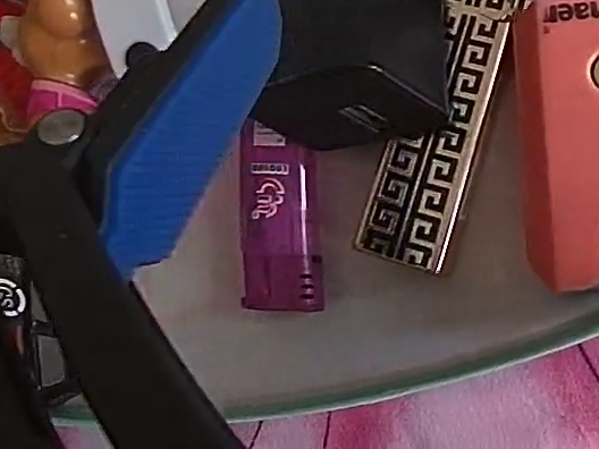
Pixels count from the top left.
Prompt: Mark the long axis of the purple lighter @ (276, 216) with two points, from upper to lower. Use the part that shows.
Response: (275, 121) and (281, 311)

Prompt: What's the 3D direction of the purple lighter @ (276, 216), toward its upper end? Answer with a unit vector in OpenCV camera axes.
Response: (0.01, -1.00, 0.06)

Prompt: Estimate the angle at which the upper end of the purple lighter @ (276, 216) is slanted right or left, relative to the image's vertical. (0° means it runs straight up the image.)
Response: 2° left.

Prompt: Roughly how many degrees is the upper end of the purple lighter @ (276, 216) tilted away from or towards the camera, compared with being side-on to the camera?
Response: 4° away from the camera.

